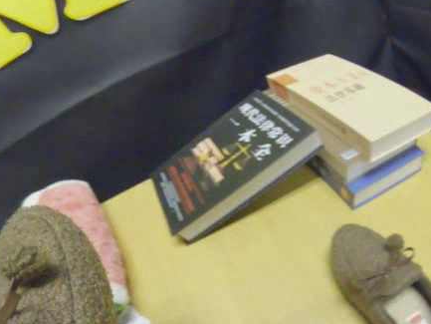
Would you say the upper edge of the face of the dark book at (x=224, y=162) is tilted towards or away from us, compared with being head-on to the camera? Away from us
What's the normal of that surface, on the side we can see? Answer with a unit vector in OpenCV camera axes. [-0.53, -0.55, -0.65]
